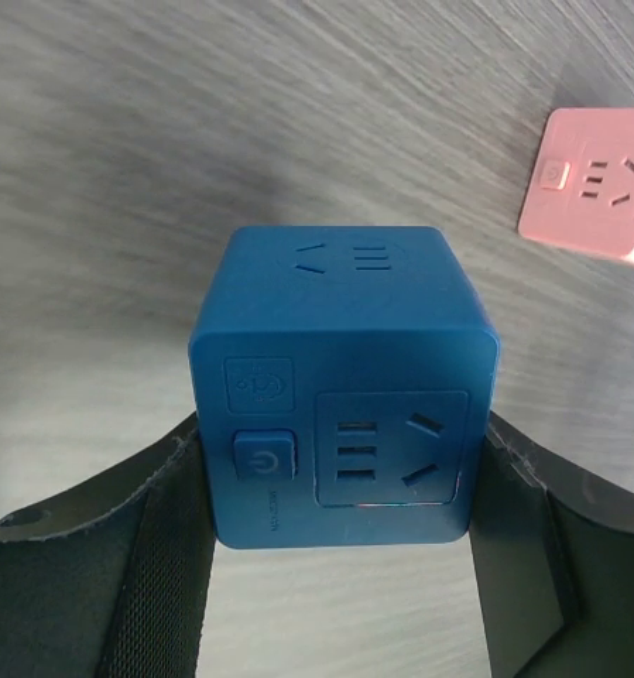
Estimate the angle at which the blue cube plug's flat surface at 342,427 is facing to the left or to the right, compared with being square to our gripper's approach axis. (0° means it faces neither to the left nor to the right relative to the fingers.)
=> To the right by 4°.
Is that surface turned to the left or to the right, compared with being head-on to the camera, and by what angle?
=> To the right by 4°.
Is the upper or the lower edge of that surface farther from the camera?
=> The lower edge.
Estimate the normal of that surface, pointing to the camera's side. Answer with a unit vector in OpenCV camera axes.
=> [0.01, 0.46, -0.89]
